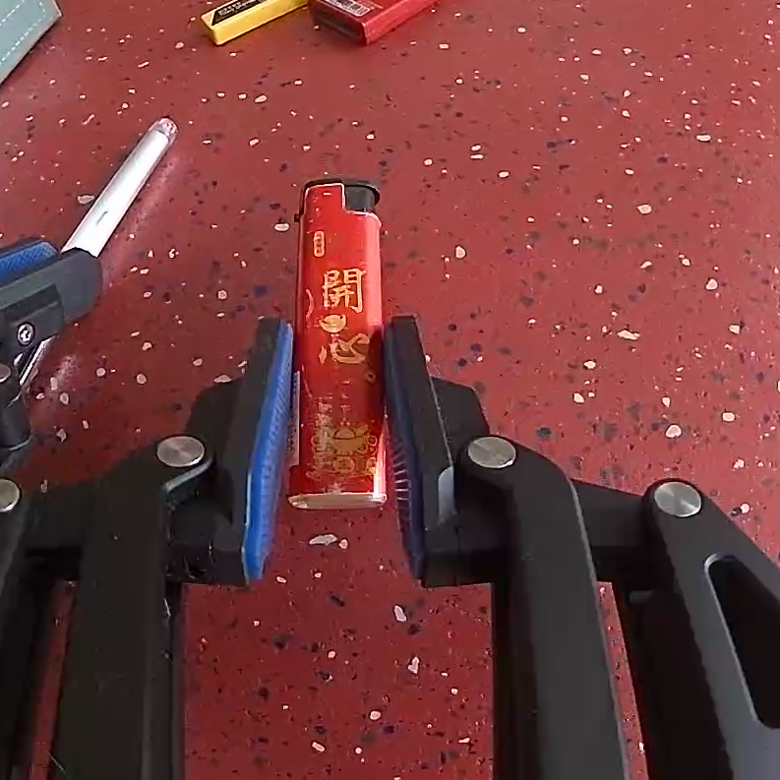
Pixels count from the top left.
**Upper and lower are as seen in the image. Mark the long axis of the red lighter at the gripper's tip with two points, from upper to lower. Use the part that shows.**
(335, 177) and (340, 509)

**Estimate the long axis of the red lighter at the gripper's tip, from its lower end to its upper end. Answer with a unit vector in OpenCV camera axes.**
x=-0.06, y=-0.94, z=0.34

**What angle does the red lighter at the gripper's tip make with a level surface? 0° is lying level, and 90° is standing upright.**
3 deg

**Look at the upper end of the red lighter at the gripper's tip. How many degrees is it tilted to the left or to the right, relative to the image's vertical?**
1 deg left

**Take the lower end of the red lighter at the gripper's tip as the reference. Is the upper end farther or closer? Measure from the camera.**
Farther

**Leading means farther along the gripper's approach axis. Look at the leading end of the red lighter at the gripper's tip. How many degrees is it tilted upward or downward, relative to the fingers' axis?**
35 deg up

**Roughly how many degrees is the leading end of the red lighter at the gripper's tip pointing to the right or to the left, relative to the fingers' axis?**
1 deg left

